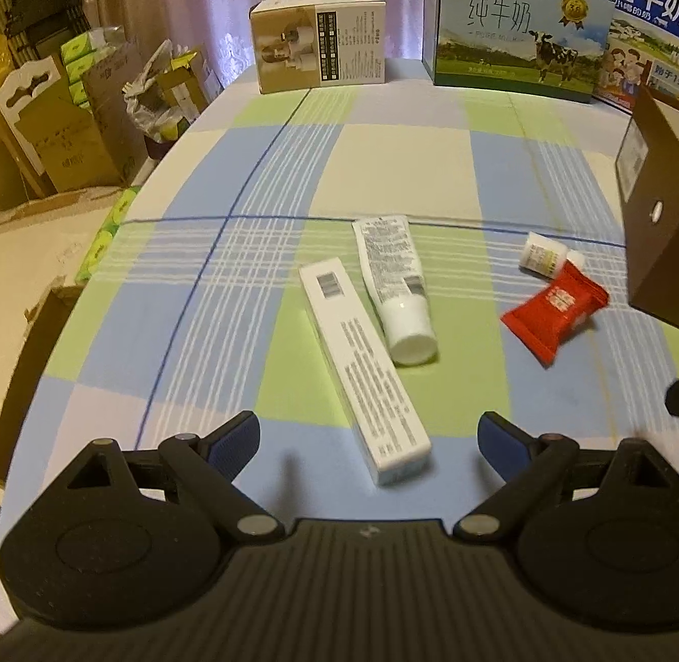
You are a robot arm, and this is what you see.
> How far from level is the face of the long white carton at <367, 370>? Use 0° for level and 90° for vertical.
2 deg.
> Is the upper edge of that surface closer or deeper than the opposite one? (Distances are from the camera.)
Deeper.
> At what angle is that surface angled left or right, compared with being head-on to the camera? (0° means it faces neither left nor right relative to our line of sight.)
2 deg left.
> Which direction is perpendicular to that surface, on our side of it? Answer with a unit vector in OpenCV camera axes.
(-0.08, -0.56, -0.82)
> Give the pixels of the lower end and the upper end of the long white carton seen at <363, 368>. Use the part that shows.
<411, 474> and <315, 261>
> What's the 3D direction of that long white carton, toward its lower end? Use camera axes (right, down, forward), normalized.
(0.33, 0.76, -0.55)
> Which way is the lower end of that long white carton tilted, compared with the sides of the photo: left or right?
Right.
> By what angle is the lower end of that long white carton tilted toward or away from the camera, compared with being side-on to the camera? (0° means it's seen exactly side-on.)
30 deg toward.
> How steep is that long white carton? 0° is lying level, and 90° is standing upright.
1 deg.
